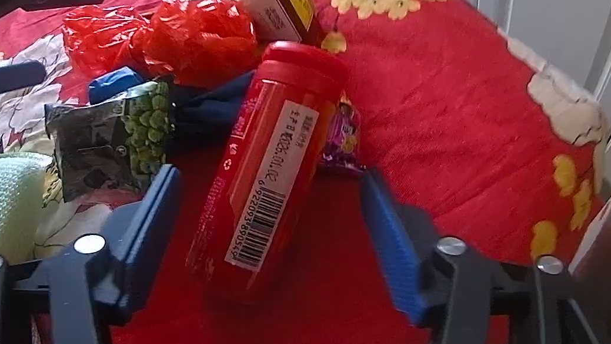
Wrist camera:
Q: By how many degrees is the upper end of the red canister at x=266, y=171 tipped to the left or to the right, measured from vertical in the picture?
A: 18 degrees to the right
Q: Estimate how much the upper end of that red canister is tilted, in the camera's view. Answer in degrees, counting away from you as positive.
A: 2
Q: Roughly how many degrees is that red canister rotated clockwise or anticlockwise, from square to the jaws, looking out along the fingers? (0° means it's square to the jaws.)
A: 20 degrees clockwise
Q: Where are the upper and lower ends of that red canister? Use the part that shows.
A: x=306, y=44 and x=224, y=295
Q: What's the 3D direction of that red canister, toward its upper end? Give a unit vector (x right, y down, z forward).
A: [0.29, -0.95, 0.06]
